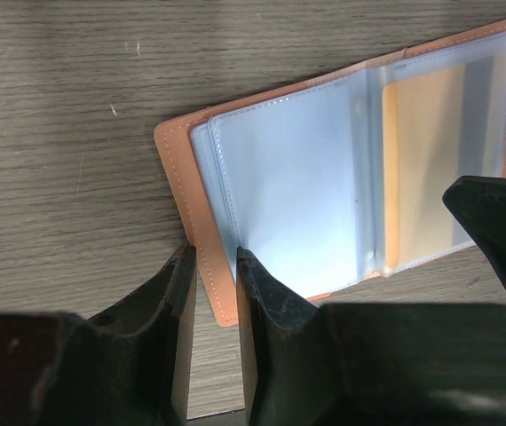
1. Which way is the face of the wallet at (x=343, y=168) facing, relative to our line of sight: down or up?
Down.
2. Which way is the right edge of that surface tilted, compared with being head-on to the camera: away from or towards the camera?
Away.
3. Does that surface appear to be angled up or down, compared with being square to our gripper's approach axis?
Up.
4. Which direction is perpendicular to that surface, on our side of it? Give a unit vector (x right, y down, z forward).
(0.26, 0.38, -0.89)
